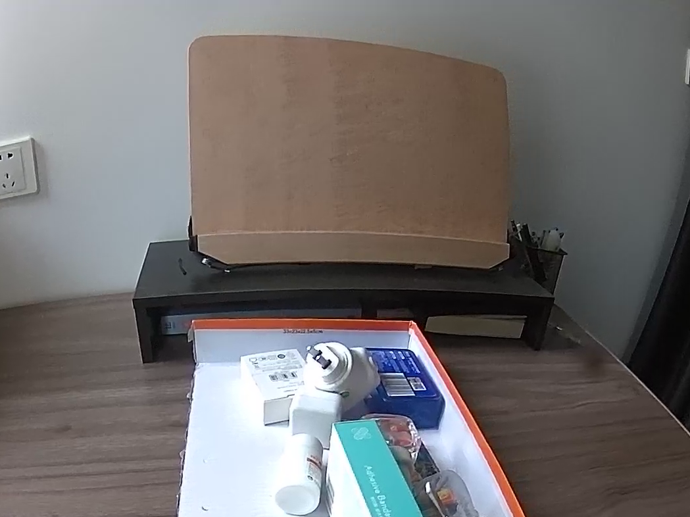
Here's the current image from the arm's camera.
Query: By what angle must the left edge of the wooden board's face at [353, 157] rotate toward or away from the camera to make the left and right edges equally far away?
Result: turn it away from the camera by 16 degrees
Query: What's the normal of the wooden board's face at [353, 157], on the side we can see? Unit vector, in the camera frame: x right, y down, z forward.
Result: [0.26, 0.07, -0.96]
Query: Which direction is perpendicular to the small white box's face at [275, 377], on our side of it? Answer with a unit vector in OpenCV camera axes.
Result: [0.09, -0.94, -0.33]
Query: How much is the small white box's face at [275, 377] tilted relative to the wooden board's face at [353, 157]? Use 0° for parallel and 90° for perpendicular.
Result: 74 degrees
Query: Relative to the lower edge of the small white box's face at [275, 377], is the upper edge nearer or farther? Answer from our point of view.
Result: farther
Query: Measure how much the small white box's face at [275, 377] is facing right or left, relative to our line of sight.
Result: right by 2 degrees
